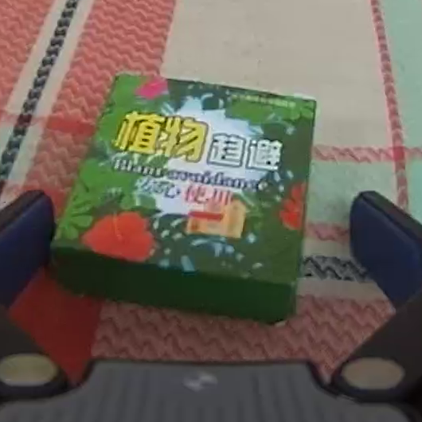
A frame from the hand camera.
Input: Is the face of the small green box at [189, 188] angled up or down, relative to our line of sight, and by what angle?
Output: up by 34 degrees
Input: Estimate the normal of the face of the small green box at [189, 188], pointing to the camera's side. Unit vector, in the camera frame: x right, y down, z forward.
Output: (-0.03, -0.53, -0.85)
